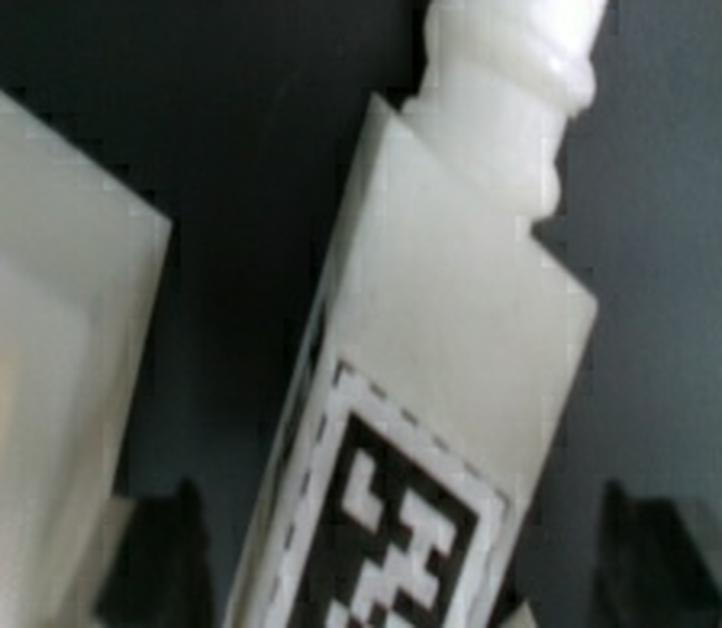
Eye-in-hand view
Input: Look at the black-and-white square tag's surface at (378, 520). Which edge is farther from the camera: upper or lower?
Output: Lower.
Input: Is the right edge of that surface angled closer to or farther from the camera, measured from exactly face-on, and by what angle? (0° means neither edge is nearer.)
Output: 6 degrees farther.
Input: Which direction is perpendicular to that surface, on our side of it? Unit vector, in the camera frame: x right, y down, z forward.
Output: x=0.05, y=0.28, z=-0.96
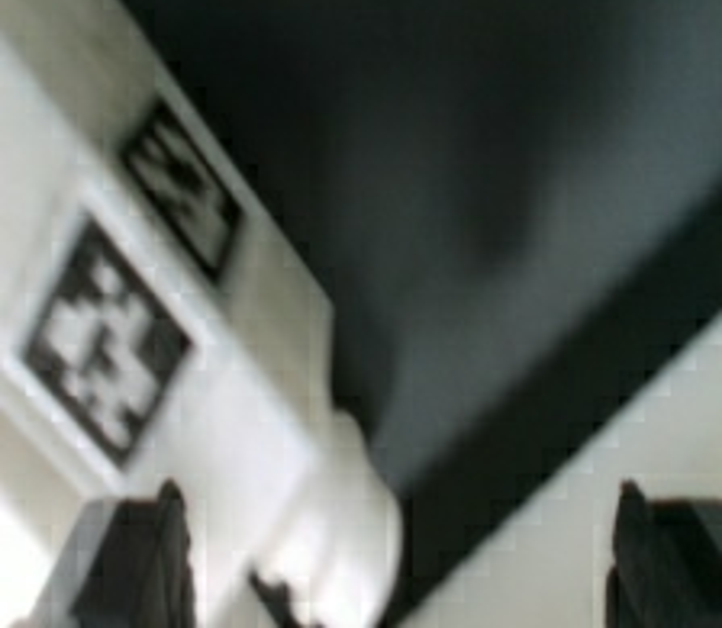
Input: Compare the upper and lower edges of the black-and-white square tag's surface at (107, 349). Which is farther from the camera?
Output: Lower.
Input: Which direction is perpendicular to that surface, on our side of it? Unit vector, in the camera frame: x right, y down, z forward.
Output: x=0.02, y=0.48, z=-0.88
